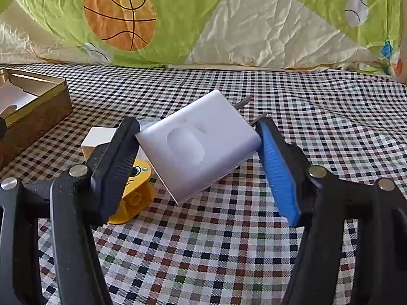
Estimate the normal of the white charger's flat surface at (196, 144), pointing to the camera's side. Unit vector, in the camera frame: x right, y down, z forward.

[0.03, -0.32, -0.95]

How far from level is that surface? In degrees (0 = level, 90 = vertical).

31 degrees

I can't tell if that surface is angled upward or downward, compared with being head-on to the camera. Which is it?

up

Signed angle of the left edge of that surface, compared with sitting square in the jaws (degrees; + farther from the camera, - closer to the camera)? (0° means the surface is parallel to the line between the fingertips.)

0

